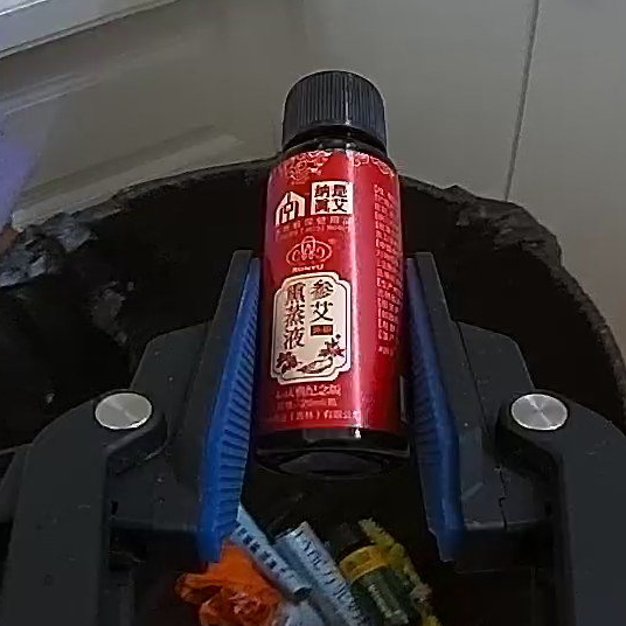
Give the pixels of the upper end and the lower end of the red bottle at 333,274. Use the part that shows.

334,71 and 331,475

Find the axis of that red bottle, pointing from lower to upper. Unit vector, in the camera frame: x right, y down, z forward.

x=0.02, y=-0.92, z=0.39

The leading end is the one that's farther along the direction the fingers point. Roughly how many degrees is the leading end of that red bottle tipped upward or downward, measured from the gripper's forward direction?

Up by 35°.

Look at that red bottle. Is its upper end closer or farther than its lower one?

Farther.

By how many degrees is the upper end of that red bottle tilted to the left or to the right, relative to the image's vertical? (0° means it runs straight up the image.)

0°.

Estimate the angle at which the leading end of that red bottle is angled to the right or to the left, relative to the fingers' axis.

0°.

